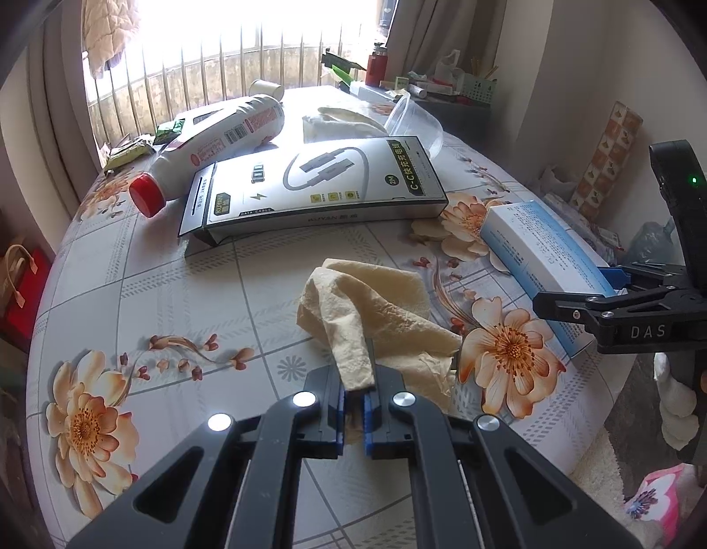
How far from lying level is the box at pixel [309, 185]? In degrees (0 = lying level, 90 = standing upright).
2°
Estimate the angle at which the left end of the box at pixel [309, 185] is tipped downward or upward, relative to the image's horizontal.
9° down
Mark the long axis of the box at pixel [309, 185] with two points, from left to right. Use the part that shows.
[175, 215] and [445, 173]
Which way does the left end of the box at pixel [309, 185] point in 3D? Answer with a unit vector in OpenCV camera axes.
[-0.96, 0.20, -0.21]
